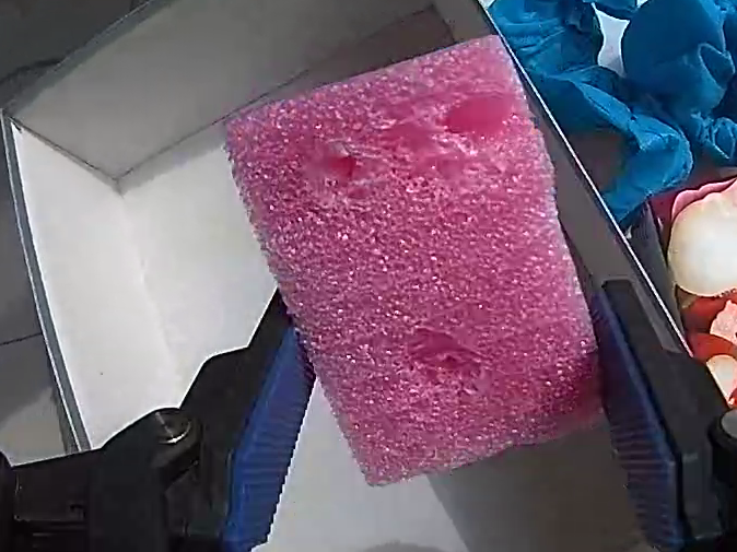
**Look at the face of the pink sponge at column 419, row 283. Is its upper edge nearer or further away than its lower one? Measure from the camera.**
nearer

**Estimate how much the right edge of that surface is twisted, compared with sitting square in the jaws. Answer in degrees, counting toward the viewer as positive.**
-4

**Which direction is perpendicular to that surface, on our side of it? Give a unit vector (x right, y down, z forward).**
(-0.04, 0.30, -0.95)

